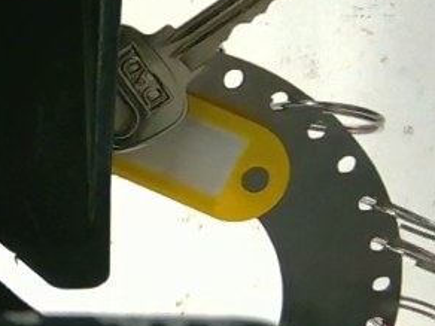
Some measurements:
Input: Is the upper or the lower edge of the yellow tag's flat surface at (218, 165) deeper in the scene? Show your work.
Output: Normal (right, down, forward): x=0.45, y=0.21, z=-0.87
Result: Lower.
